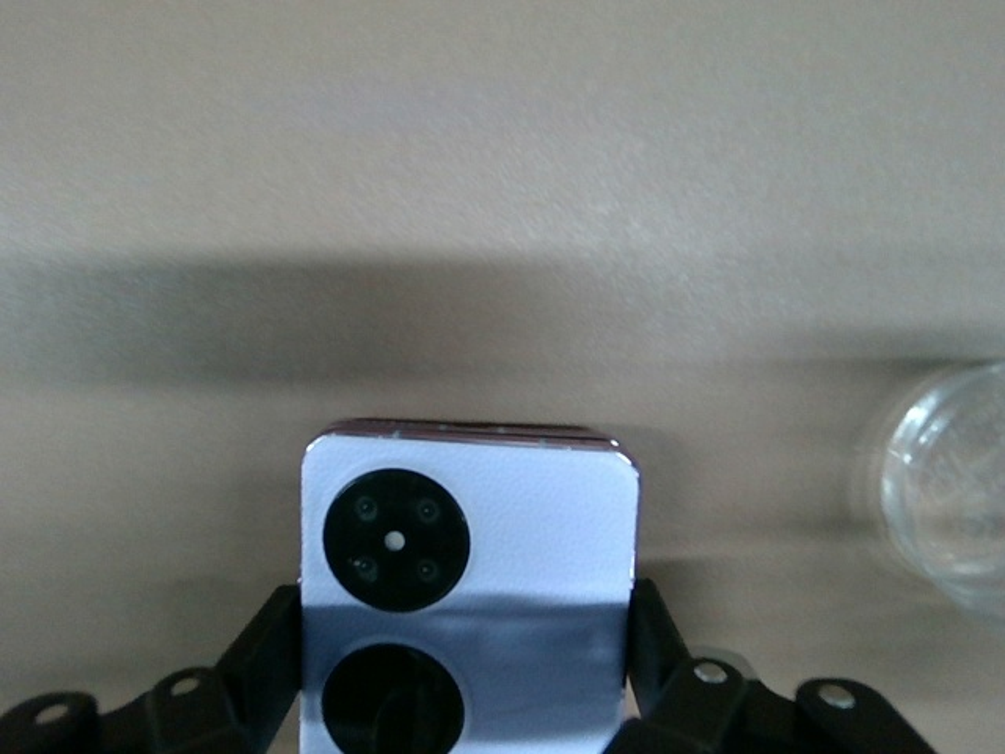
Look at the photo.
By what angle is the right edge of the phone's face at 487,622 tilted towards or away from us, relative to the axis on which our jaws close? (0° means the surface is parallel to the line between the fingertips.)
4 degrees away from us.
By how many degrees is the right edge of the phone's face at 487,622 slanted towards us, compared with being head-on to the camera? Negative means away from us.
-3
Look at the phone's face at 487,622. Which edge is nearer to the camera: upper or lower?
The upper edge.
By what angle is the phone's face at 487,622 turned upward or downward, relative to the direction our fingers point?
1 degree upward.
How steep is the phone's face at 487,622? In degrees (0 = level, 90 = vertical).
3 degrees.
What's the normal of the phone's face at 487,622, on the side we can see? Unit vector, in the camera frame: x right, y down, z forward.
(0.07, 0.10, -0.99)
